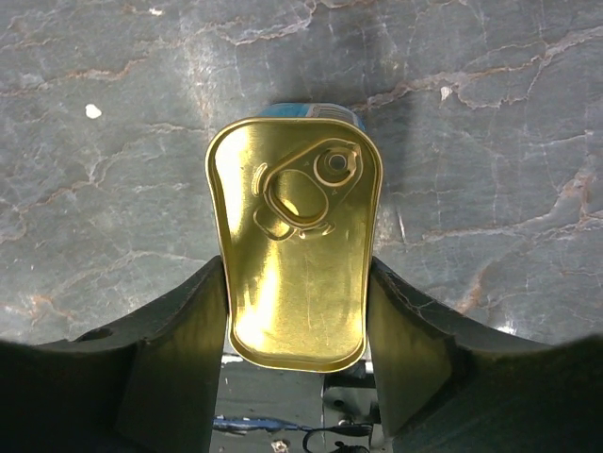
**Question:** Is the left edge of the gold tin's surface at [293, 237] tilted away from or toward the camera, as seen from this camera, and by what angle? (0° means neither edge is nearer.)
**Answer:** away from the camera by 6°

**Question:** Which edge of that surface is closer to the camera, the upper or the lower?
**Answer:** the upper edge

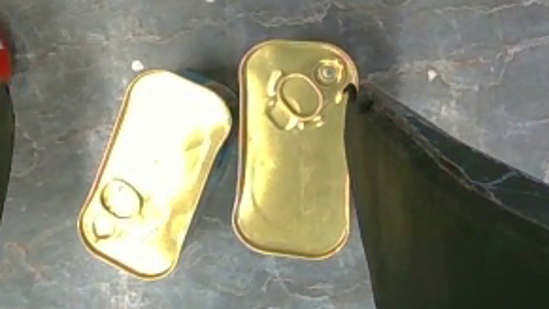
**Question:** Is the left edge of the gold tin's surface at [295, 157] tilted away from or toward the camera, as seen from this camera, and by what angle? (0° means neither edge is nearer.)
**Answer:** away from the camera by 8°

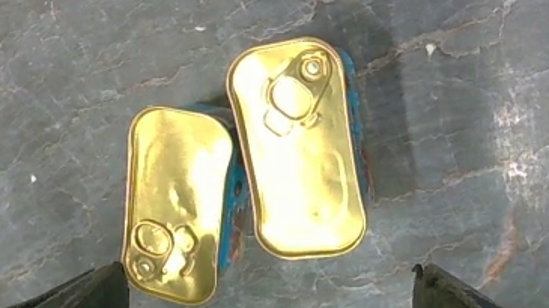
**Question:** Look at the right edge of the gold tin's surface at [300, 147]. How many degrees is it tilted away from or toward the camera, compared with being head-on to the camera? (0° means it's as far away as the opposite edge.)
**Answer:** toward the camera by 15°

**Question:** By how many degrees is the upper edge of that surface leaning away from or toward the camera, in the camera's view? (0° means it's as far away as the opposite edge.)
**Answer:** toward the camera by 8°

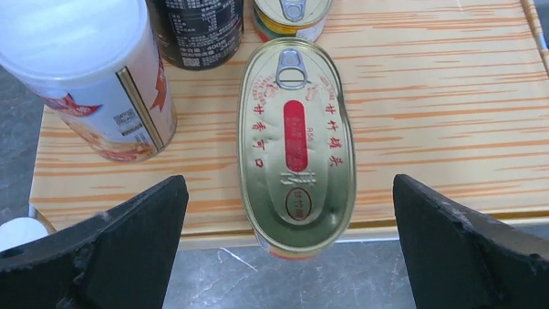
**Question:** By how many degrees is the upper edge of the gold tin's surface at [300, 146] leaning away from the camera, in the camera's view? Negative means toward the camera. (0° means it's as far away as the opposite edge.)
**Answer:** 24

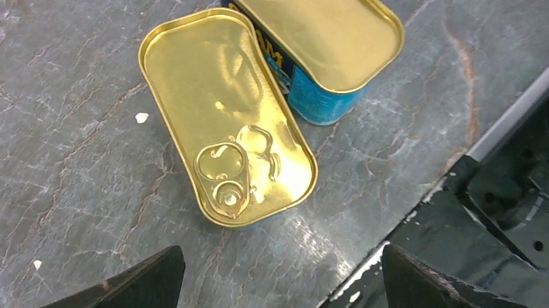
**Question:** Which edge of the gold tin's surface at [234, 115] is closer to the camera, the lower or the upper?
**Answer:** the lower edge

